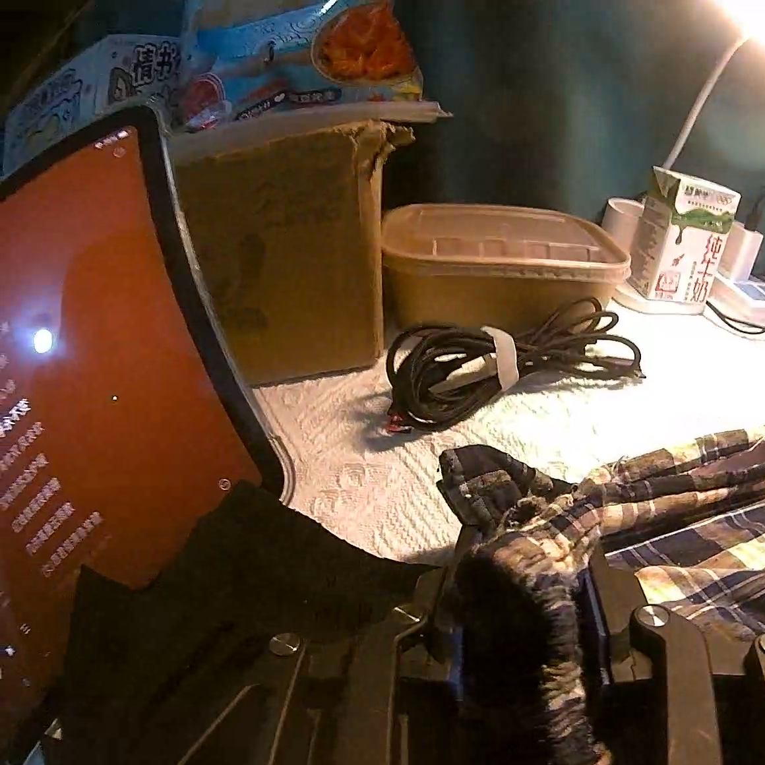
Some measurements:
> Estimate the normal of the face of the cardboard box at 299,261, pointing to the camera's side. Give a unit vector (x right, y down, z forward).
x=0.10, y=0.61, z=-0.79
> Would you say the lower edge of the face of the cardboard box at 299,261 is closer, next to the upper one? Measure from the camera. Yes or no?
No.
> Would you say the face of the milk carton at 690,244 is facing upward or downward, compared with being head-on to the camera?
Down.
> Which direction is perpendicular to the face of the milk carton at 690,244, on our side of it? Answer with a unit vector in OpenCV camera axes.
x=-0.01, y=0.60, z=-0.80
